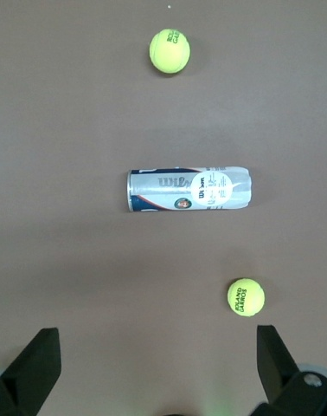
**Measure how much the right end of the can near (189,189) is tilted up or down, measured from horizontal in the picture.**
3° up

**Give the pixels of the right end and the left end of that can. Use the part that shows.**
(251,185) and (127,192)

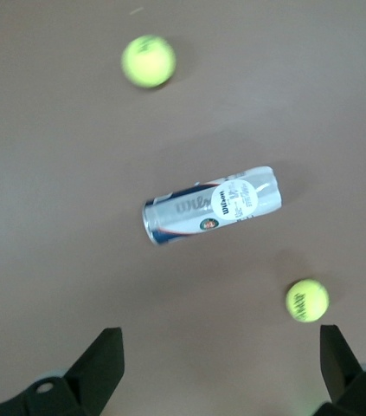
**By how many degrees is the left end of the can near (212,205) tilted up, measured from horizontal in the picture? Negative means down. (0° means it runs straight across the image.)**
-18

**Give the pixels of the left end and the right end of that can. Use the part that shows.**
(144,226) and (277,184)

